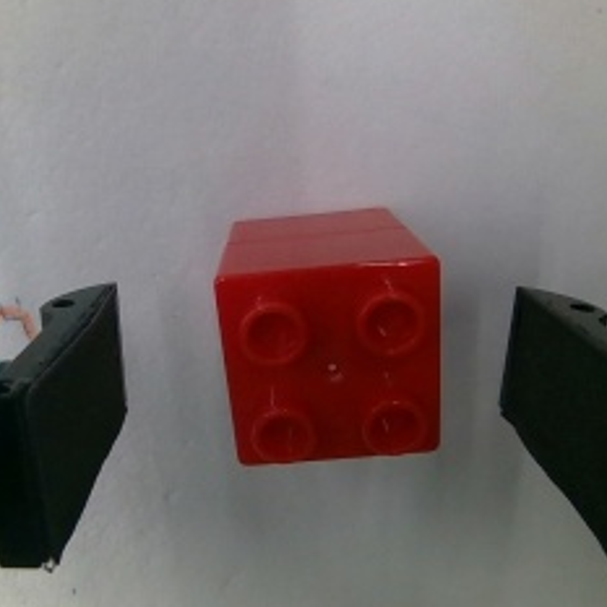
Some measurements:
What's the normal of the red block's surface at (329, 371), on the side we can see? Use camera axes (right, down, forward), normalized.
x=0.08, y=0.29, z=-0.95
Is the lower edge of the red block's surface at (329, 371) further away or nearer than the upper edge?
Further away
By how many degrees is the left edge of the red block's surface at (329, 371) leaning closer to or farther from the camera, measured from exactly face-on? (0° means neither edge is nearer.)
8 degrees closer to the camera
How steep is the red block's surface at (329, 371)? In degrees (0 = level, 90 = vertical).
1 degree
